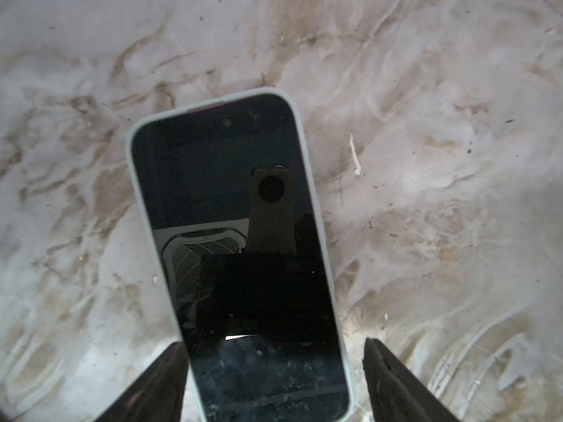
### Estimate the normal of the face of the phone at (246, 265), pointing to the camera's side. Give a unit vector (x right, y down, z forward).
(0.03, 0.07, -1.00)

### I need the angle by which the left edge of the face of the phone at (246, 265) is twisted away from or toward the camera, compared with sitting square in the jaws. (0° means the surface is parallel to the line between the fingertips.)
0°

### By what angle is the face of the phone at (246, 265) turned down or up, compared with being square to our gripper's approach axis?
up by 21°

